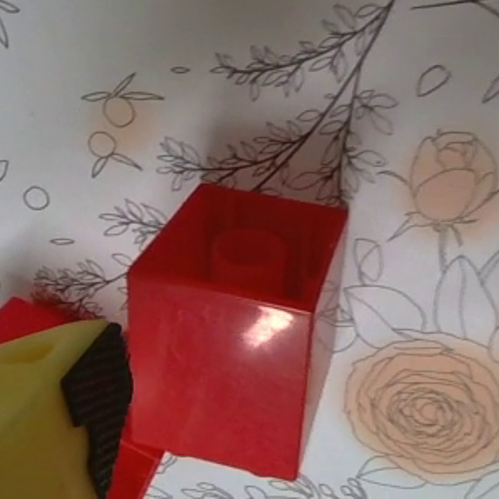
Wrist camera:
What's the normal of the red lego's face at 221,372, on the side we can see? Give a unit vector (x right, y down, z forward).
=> (-0.31, 0.53, -0.79)
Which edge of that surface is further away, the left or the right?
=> The left edge.
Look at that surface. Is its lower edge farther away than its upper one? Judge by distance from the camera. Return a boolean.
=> True
